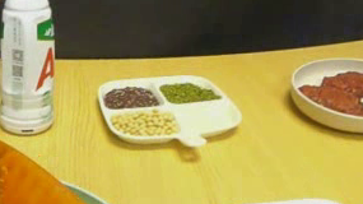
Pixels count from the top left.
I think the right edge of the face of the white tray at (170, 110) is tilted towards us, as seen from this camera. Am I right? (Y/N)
N
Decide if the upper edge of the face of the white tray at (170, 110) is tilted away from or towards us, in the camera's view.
away
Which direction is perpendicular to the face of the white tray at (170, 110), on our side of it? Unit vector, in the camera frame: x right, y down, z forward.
x=0.13, y=-0.87, z=-0.48
